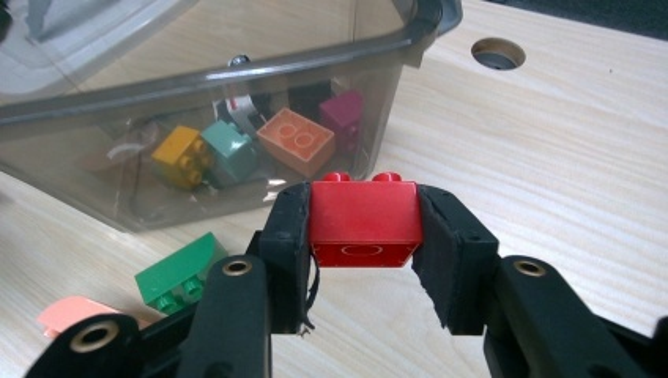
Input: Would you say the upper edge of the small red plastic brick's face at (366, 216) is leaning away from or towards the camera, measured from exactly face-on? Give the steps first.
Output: Normal (right, down, forward): x=-0.03, y=-0.43, z=-0.90
Result: Away.
